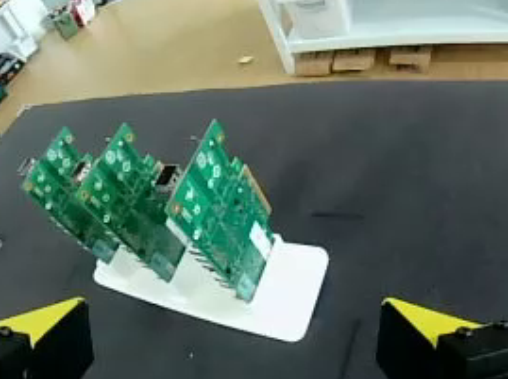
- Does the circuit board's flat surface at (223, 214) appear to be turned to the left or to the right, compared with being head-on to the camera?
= to the right
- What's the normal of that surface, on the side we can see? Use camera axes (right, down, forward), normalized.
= [0.88, 0.08, -0.48]
